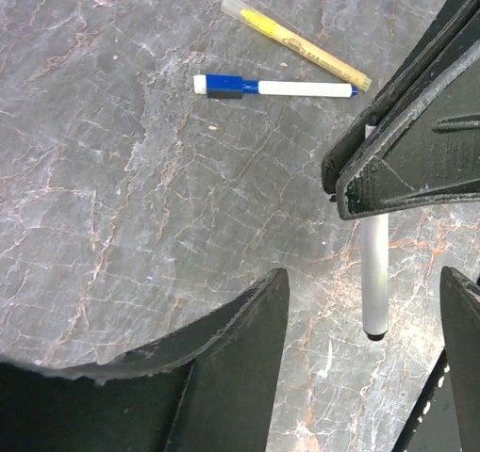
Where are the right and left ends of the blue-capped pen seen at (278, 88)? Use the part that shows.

(357, 91) and (193, 85)

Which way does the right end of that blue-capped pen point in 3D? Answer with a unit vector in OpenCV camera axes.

[0.98, -0.11, 0.14]

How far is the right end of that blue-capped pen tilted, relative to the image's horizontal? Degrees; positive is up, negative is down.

-2

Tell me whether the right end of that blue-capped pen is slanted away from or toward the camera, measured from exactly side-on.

away from the camera

